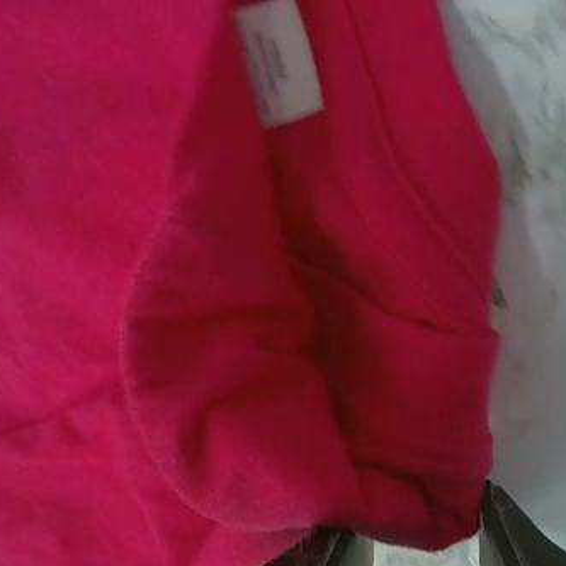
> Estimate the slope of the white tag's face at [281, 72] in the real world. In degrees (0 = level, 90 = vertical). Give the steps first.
Normal (right, down, forward): [-0.43, 0.09, -0.90]
Up: [-0.52, 0.12, -0.85]
Result: 6°.
